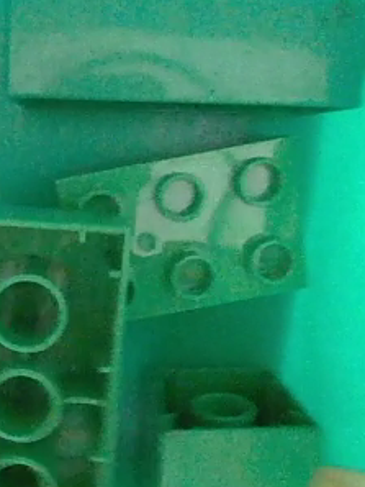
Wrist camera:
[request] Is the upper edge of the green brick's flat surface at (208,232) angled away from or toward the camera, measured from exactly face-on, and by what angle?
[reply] 9 deg toward
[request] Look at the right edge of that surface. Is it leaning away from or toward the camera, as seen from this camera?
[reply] away
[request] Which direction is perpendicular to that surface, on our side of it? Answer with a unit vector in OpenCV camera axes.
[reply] [0.17, 0.16, -0.97]
